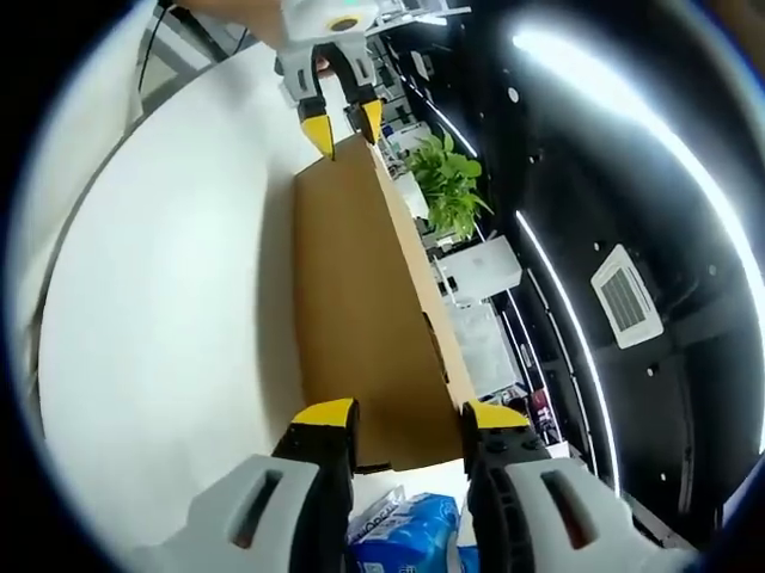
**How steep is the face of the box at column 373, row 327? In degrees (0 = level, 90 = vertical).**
87 degrees

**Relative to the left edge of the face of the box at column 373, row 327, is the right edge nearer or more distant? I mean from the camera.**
Nearer

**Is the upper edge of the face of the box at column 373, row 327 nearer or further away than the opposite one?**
Further away

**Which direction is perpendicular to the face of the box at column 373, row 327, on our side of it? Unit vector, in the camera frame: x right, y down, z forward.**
[-0.46, -0.34, -0.82]

